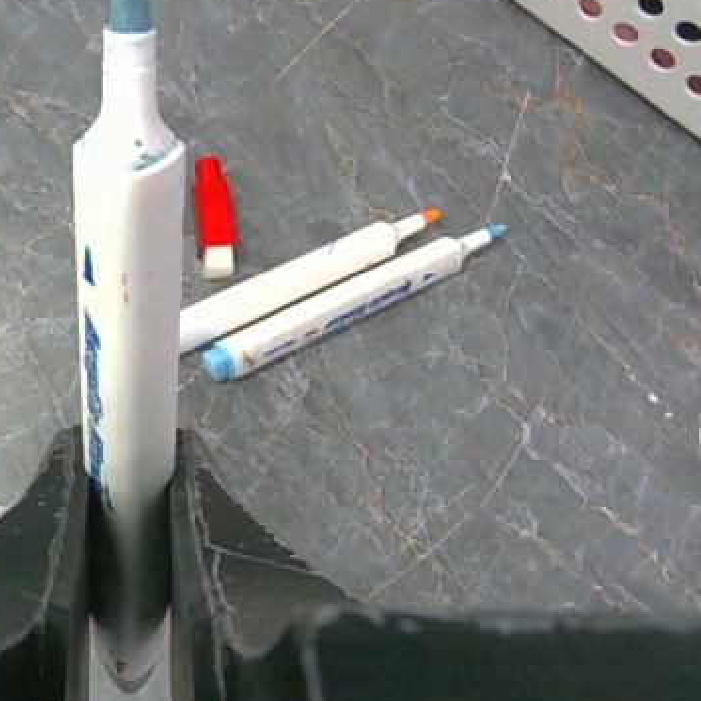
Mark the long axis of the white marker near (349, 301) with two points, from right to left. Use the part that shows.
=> (503, 228) and (207, 368)
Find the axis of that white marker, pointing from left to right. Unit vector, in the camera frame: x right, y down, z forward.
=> (0.84, -0.42, 0.34)
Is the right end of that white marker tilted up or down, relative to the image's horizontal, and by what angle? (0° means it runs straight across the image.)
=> Up by 25°
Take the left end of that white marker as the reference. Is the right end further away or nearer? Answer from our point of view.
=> Further away
